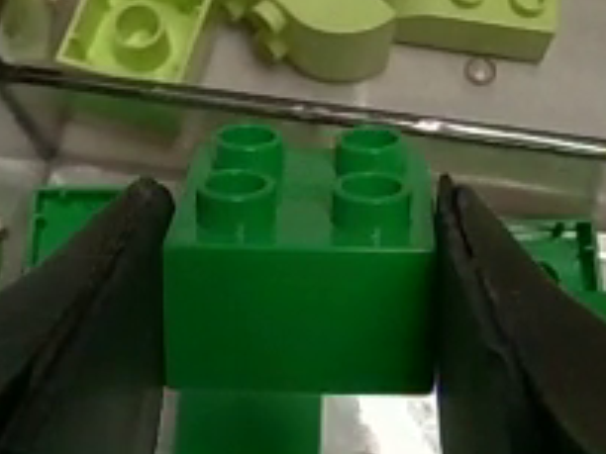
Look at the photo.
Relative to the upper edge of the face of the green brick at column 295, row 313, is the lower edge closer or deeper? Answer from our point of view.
deeper
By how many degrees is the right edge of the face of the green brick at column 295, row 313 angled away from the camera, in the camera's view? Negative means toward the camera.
-5
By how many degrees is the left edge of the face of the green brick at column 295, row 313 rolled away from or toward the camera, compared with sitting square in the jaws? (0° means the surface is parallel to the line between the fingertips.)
2 degrees away from the camera
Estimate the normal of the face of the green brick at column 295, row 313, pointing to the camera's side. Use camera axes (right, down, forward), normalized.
(-0.07, 0.43, -0.90)
